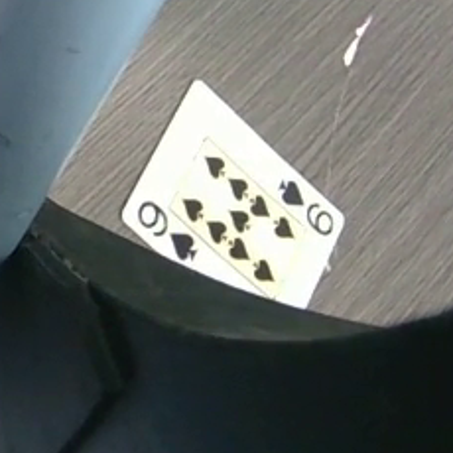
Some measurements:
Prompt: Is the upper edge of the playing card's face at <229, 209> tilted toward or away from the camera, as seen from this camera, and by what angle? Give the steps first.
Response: Normal (right, down, forward): [0.73, 0.03, -0.69]
Result: toward the camera by 1 degree

